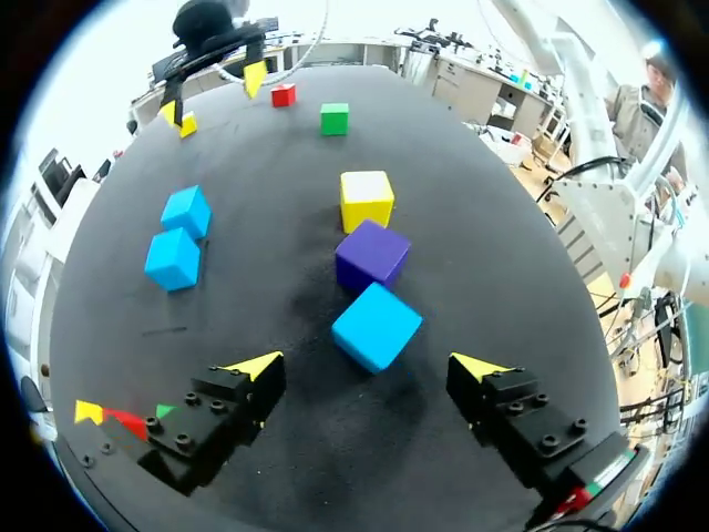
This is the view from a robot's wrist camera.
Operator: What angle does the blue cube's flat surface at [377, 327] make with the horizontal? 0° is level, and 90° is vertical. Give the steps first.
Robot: Normal (right, down, forward): (0.03, -0.49, -0.87)
Up: (0.03, -0.50, -0.86)
Result: 1 degree
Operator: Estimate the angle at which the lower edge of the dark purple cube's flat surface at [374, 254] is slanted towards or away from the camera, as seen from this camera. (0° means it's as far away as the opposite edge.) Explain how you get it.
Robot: Normal (right, down, forward): (0.04, -0.51, -0.86)
Result: 34 degrees towards the camera
